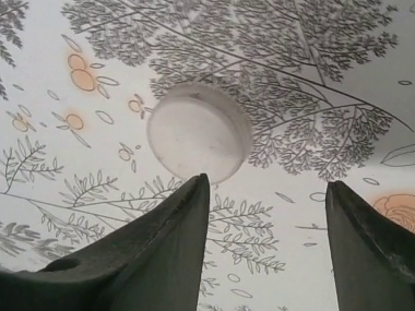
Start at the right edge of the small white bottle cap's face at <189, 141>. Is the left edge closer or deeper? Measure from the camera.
Deeper
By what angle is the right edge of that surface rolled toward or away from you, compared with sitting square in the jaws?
Toward by 15°
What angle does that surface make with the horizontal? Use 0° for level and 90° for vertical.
2°
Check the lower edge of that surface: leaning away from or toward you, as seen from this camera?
Away
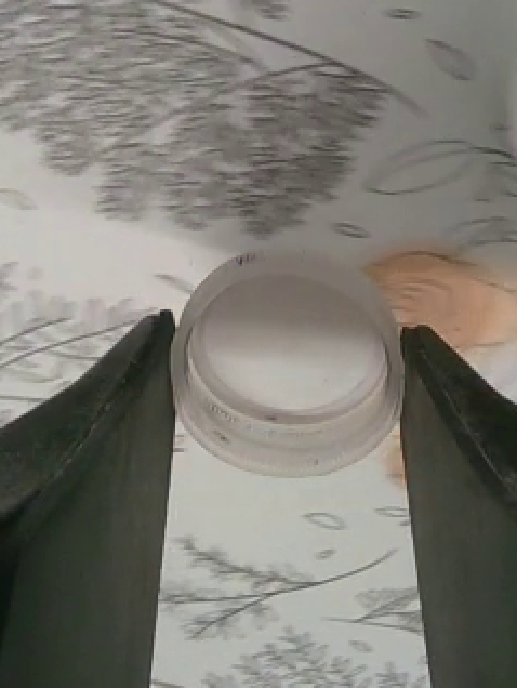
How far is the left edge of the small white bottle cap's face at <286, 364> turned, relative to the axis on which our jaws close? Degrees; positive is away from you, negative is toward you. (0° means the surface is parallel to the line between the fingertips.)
5
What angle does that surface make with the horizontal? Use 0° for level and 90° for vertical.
3°
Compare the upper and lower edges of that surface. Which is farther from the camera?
Lower
